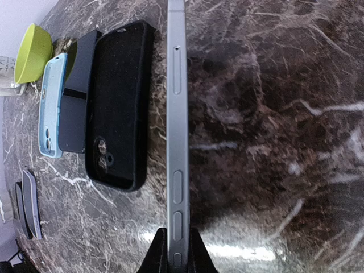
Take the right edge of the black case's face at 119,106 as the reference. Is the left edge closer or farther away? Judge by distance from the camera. Farther away
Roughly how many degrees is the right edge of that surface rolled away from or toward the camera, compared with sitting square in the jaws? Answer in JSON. {"direction": "toward", "degrees": 32}
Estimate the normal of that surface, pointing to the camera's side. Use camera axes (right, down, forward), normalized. (-0.51, 0.01, -0.86)
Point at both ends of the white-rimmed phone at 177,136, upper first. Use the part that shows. 175,0 and 179,272
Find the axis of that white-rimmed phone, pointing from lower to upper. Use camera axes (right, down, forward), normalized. (-0.01, -1.00, 0.09)
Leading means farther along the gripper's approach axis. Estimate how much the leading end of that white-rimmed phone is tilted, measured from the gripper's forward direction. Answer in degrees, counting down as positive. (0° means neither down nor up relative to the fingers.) -59
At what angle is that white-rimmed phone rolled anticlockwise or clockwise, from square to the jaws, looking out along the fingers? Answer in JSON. {"direction": "none", "degrees": 0}
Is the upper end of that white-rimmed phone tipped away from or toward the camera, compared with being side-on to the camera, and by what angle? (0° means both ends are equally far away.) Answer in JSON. {"direction": "away", "degrees": 9}
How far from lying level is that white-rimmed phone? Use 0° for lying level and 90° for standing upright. 4 deg
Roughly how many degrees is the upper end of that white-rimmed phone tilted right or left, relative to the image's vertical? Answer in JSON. {"direction": "left", "degrees": 1}
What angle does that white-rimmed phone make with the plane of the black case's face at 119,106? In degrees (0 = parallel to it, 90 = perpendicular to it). 5 deg
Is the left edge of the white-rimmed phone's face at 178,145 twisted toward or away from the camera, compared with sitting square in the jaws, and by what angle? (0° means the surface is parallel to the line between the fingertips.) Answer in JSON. {"direction": "away", "degrees": 3}
